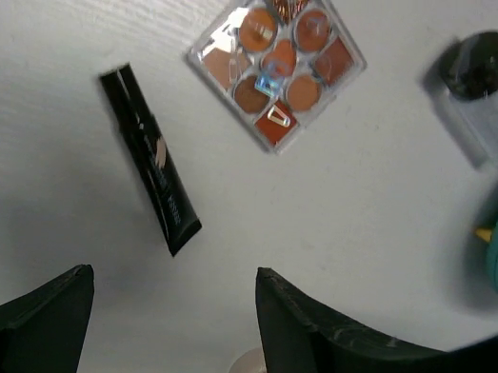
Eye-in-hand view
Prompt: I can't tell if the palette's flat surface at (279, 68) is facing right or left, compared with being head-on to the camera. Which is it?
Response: right

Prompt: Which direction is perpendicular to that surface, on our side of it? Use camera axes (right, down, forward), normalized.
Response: [0.38, 0.29, -0.88]

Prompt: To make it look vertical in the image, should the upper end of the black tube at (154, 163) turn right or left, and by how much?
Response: turn it right by 23 degrees

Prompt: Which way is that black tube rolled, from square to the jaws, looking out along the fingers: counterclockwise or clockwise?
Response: counterclockwise

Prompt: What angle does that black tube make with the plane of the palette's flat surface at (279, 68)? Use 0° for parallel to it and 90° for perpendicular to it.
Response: 1 degree

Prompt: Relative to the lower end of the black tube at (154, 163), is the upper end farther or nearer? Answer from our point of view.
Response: nearer

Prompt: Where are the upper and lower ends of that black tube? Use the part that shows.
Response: (114, 69) and (191, 248)

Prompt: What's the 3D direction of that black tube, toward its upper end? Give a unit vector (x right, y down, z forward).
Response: [-0.27, -0.87, -0.42]

